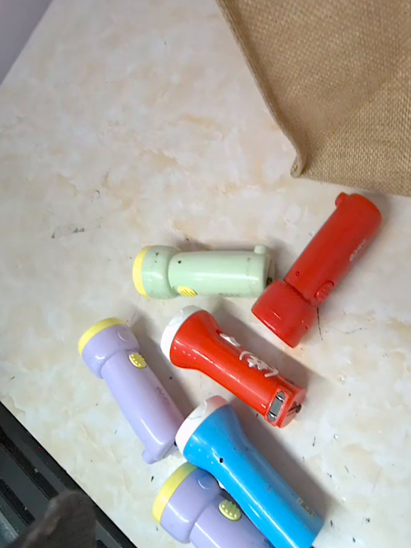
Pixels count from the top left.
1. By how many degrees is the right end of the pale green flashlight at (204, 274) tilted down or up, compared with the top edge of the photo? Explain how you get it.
Ends: right (271, 276); left (132, 272)
Result: 2° down
